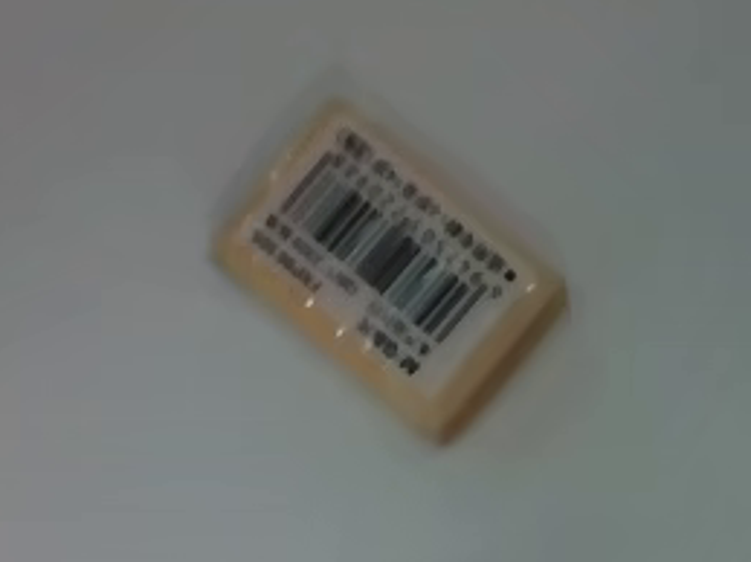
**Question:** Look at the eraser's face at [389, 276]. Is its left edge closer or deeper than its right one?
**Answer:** Deeper.

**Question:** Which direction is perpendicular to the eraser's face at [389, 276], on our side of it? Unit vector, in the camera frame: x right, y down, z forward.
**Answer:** x=-0.17, y=-0.18, z=-0.97

